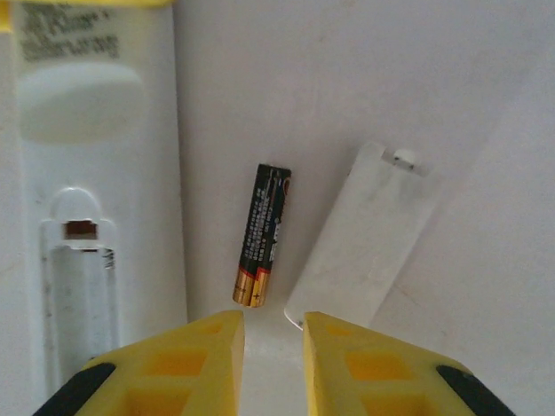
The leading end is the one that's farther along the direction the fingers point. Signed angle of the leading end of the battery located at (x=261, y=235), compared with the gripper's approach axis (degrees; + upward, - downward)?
71
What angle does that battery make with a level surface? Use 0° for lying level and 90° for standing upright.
0°
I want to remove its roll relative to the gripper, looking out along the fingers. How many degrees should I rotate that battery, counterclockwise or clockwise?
Turn it 11° counterclockwise
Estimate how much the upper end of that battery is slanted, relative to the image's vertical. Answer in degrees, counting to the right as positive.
11
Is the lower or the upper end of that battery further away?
The lower end
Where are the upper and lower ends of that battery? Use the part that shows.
(x=274, y=166) and (x=248, y=306)
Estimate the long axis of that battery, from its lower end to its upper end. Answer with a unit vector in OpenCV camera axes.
(0.19, -0.97, -0.14)
